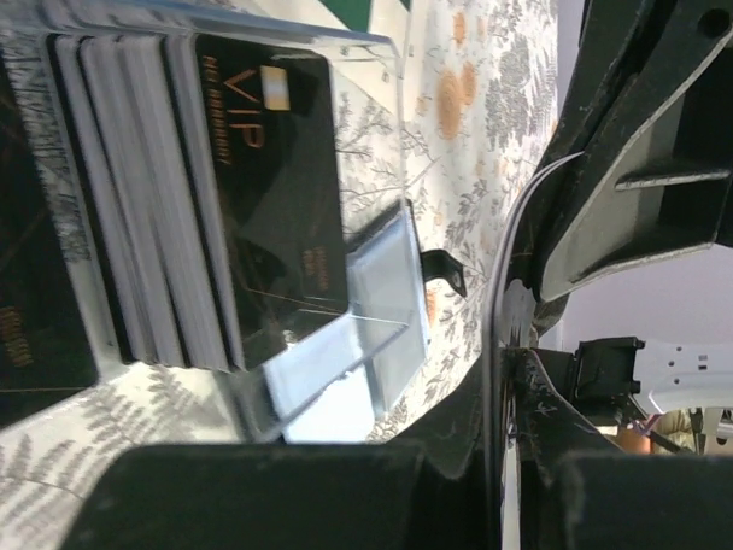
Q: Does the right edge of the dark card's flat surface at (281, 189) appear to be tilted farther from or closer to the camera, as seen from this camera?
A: Farther from the camera
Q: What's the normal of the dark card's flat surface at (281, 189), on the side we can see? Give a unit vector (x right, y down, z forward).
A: x=0.85, y=0.10, z=-0.52
